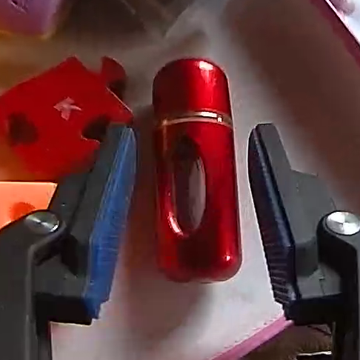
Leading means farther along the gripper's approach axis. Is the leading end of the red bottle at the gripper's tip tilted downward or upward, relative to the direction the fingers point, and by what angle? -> up by 44 degrees
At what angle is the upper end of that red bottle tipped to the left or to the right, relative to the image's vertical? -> left by 3 degrees
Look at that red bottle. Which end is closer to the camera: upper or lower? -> lower
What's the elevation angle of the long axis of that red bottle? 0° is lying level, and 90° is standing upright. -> 7 degrees
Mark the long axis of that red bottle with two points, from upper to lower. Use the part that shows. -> <190, 58> and <201, 281>
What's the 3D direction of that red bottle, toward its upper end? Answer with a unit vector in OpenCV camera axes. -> x=-0.04, y=-0.98, z=0.17
